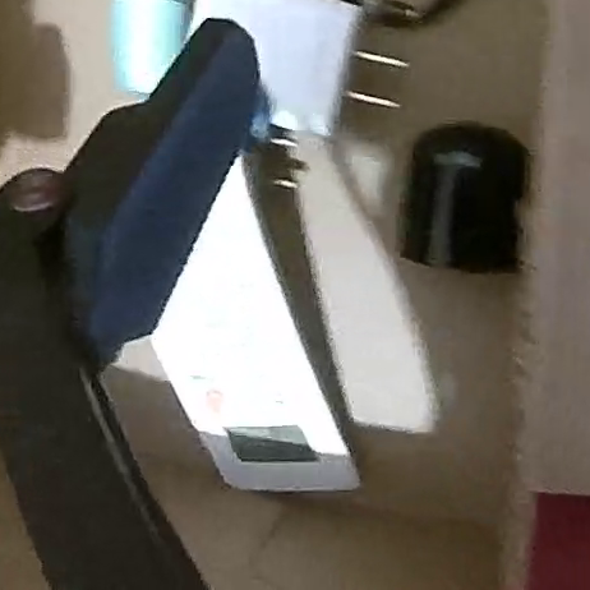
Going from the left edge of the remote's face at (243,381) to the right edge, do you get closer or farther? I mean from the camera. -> Closer
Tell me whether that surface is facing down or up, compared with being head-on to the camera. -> Down
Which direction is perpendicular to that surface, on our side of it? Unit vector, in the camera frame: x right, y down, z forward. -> x=-0.16, y=0.56, z=-0.81
